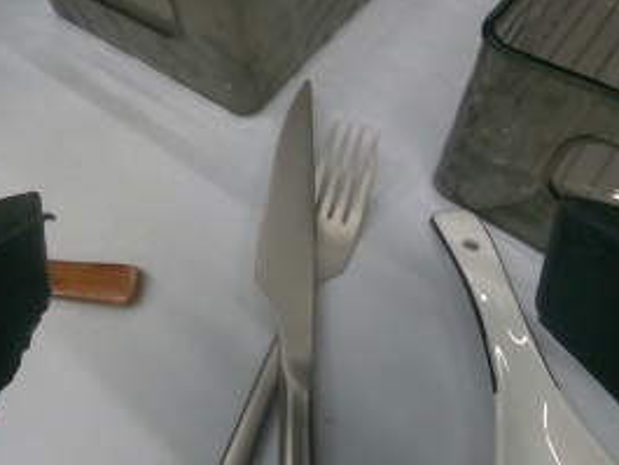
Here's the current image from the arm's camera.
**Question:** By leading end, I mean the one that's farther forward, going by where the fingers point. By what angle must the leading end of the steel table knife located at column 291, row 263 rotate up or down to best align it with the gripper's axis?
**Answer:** turn it 42° down

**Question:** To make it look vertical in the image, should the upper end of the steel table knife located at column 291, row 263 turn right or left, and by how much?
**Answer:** turn it 1° right

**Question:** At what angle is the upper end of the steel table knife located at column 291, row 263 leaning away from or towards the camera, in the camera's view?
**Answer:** 24° away

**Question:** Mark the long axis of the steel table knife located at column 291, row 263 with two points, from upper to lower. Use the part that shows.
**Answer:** column 289, row 83 and column 293, row 464

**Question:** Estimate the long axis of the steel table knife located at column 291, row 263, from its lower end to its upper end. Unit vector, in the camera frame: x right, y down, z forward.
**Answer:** (-0.02, -0.91, 0.42)

